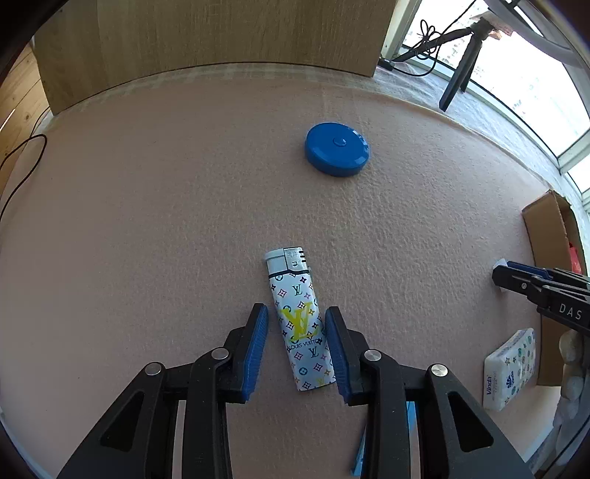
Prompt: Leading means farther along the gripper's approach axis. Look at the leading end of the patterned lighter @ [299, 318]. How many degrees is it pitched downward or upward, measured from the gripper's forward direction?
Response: 59° upward

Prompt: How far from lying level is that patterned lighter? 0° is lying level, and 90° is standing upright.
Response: 1°

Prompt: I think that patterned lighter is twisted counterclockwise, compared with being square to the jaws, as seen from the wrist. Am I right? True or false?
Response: True

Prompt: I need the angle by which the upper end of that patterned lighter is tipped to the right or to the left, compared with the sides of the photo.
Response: 13° to the left

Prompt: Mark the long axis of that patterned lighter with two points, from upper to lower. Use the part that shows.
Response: [283, 248] and [315, 388]

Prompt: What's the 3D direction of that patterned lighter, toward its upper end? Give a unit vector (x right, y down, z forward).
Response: [-0.22, -0.93, 0.31]

